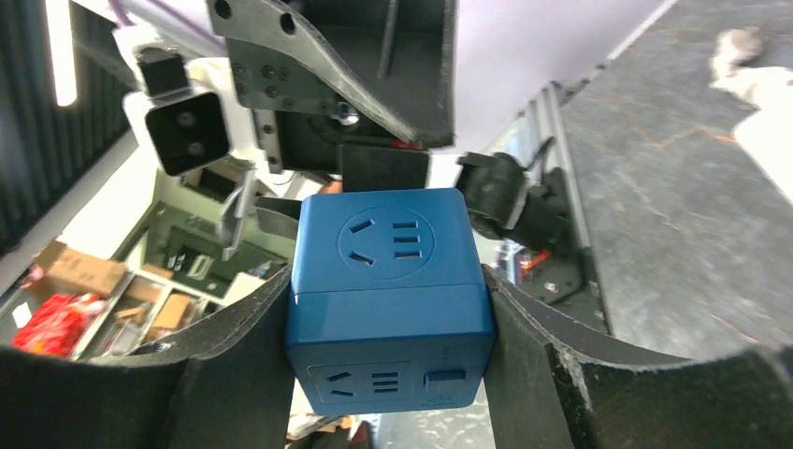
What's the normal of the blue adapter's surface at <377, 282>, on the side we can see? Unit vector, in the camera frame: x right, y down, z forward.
x=-0.01, y=-0.72, z=-0.70
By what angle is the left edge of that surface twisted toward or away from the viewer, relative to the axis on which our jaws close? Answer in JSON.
{"direction": "away", "degrees": 1}
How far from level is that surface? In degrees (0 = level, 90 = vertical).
59°.
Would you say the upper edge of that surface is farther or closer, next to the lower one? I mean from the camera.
Farther.
